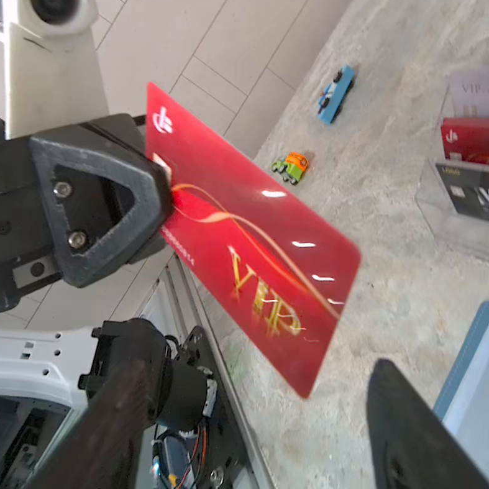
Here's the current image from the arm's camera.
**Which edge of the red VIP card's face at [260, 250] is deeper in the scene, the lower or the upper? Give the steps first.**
Normal (right, down, forward): [-0.69, 0.34, -0.64]
Result: Lower.

